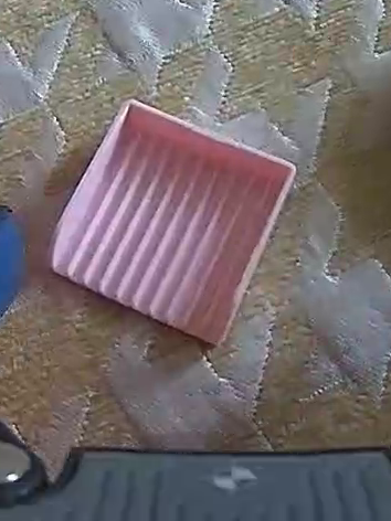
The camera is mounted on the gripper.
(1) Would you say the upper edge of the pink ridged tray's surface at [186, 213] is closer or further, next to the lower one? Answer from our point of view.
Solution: further
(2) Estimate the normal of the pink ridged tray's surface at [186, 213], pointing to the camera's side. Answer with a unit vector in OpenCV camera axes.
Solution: (-0.11, -0.19, -0.98)
